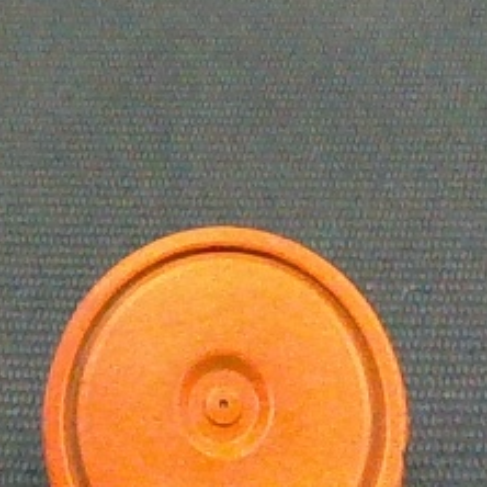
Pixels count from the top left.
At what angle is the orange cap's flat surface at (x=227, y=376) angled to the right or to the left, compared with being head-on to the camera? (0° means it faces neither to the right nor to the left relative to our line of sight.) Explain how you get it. Normal (right, down, forward): x=0.04, y=-0.31, z=-0.95
Result: Right by 1 deg
